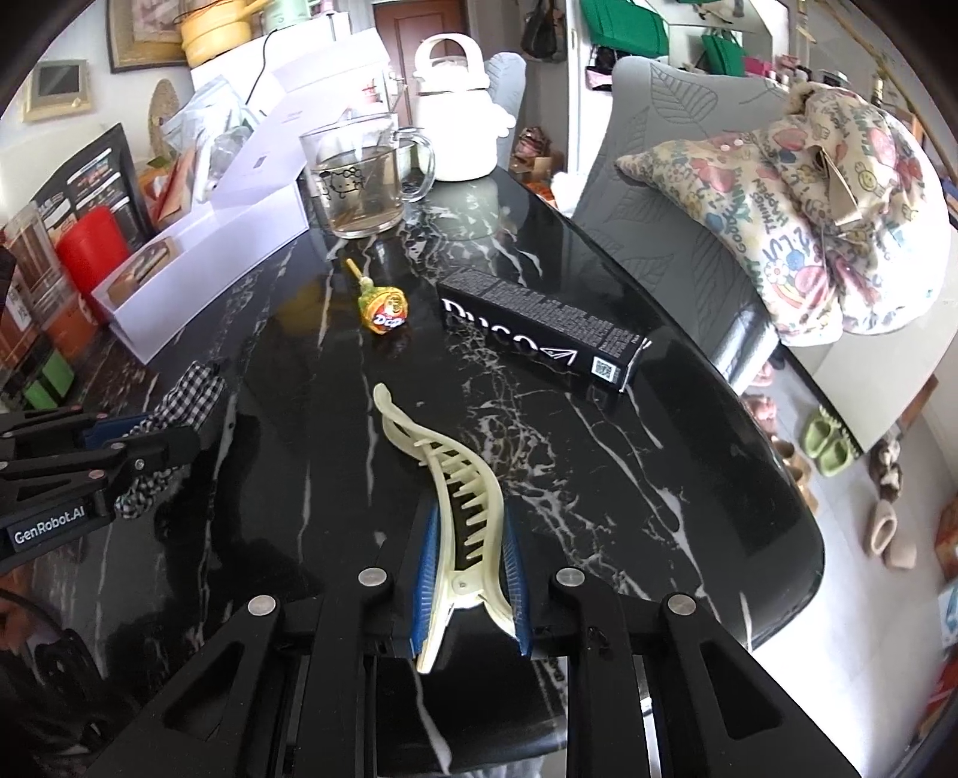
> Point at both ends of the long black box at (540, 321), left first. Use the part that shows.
(438, 279) and (639, 369)
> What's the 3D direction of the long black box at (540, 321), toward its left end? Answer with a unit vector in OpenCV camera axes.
x=-0.77, y=-0.45, z=0.46
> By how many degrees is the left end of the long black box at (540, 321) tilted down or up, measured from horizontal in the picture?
Up by 24 deg.
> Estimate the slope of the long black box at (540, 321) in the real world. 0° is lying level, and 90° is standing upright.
0 deg.
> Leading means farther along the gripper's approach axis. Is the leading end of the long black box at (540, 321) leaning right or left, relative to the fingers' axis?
Left.
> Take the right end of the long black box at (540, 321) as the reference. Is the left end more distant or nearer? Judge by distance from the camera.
More distant.
